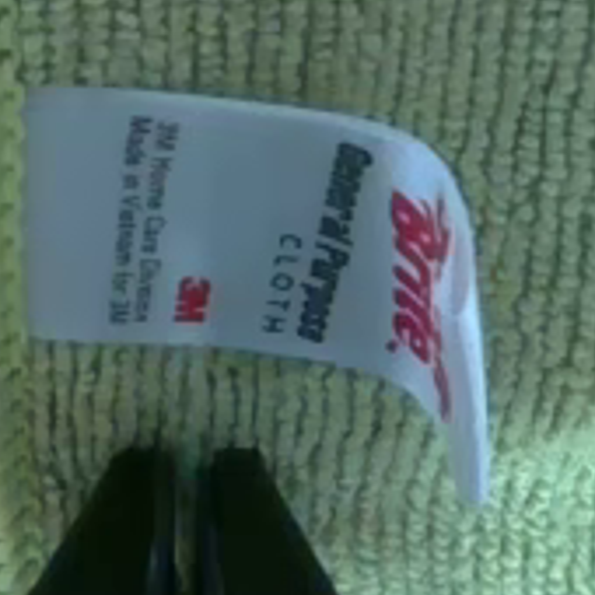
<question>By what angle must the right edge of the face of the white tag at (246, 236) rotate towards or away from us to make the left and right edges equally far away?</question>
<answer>turn it towards us by 3 deg</answer>
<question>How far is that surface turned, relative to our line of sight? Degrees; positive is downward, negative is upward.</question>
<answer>23</answer>
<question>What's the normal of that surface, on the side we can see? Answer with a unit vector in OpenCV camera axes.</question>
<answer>[0.08, 0.43, -0.90]</answer>
